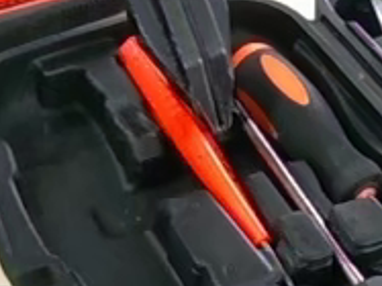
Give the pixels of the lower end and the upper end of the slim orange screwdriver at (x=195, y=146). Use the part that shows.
(x=265, y=245) and (x=123, y=42)
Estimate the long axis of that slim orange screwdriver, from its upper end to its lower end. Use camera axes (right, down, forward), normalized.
[0.49, 0.69, -0.53]
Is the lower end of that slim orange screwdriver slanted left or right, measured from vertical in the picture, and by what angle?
35° right
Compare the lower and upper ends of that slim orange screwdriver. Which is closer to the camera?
the lower end
